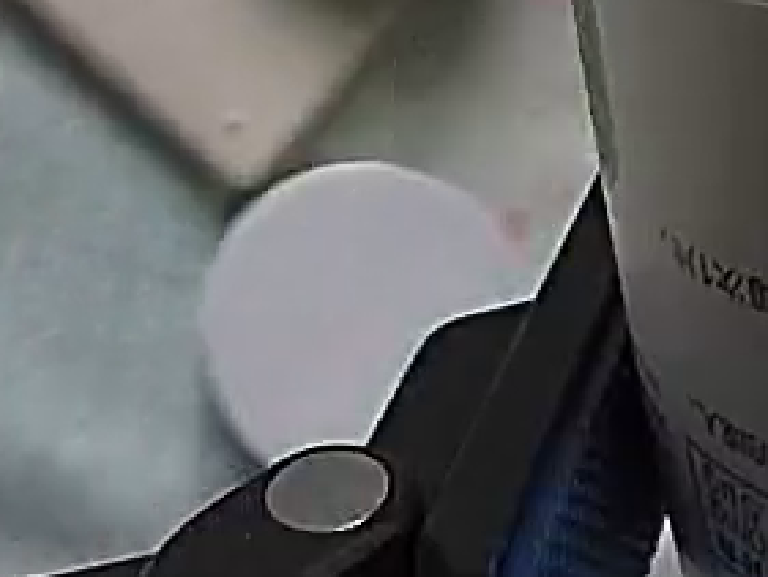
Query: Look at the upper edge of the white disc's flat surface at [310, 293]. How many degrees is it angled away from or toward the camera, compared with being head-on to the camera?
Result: Toward by 5°.
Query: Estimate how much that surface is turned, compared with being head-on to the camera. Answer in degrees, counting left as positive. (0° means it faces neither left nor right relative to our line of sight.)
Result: -3
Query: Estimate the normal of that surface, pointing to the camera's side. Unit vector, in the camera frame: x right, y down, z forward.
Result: x=0.09, y=0.08, z=-0.99
